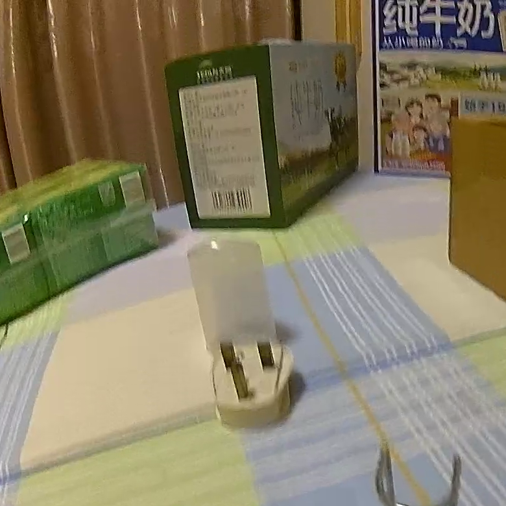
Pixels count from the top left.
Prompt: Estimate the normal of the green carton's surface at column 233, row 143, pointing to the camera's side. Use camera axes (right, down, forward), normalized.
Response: x=-0.45, y=0.40, z=-0.80

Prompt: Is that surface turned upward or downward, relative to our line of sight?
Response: Down

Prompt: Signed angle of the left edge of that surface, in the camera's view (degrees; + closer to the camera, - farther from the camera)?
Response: -30

